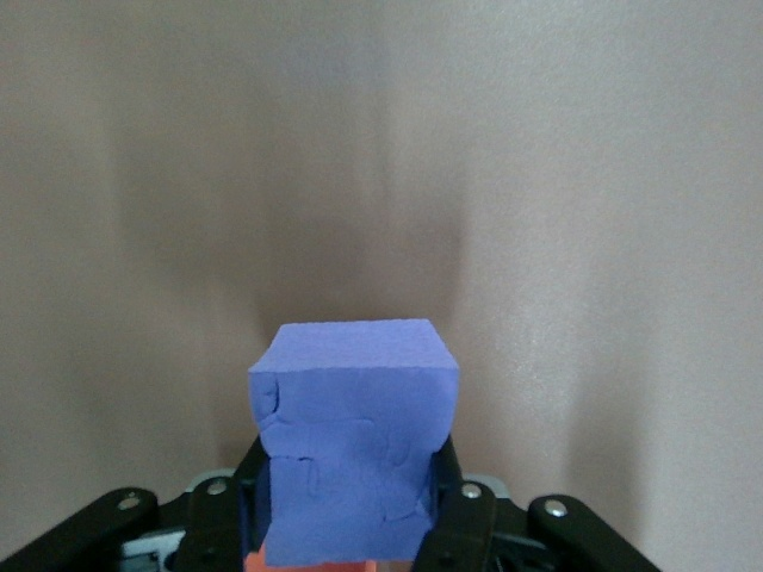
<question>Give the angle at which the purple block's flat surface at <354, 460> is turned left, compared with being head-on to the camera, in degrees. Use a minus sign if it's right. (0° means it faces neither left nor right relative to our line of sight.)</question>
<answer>0</answer>
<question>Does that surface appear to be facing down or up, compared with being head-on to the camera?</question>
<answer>down</answer>
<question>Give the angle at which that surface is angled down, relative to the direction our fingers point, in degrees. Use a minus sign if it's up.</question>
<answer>7</answer>
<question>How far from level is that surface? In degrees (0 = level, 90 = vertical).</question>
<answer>8°</answer>
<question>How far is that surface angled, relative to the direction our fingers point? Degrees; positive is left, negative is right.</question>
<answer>-4</answer>
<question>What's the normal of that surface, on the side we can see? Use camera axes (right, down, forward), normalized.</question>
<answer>x=0.06, y=0.20, z=-0.98</answer>
